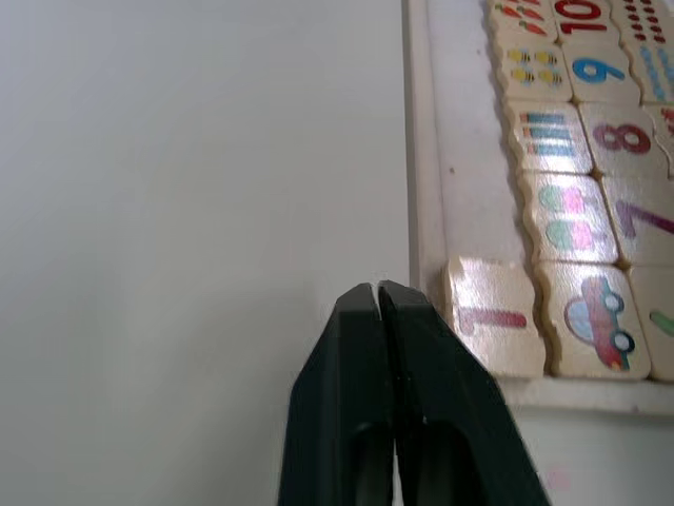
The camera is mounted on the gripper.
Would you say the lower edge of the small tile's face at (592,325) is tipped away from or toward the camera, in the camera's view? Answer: Toward the camera
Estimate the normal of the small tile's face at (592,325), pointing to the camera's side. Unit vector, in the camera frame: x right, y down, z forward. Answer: [0.02, -0.44, -0.90]
